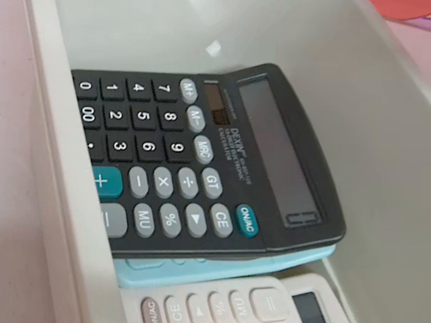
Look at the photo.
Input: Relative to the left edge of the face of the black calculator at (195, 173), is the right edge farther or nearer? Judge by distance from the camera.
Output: farther
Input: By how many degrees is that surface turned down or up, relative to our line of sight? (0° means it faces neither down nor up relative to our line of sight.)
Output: up by 32 deg
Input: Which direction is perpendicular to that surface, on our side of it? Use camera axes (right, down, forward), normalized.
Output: x=0.42, y=-0.51, z=-0.75
